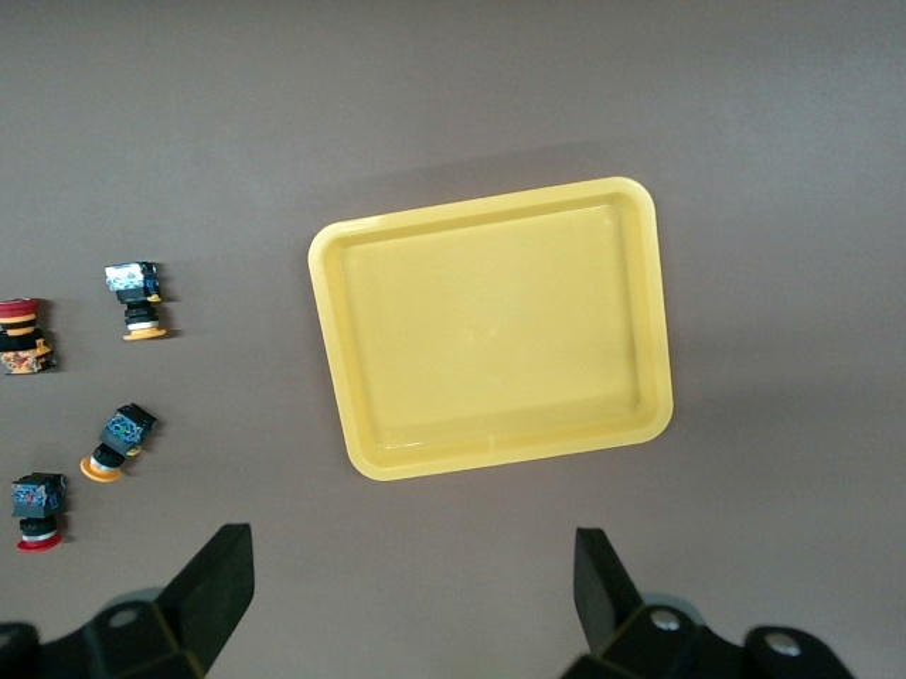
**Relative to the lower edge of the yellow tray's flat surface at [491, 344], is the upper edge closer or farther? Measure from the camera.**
closer

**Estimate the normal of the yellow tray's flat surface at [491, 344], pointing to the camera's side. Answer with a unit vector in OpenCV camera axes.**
(-0.02, 0.18, -0.98)

